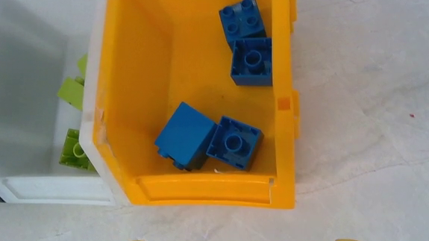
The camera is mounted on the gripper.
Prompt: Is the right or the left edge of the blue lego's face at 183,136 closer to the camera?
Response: right

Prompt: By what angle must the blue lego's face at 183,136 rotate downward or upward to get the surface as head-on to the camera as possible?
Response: turn it 12 deg down

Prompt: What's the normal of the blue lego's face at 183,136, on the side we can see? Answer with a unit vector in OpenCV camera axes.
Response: [-0.26, -0.25, -0.93]

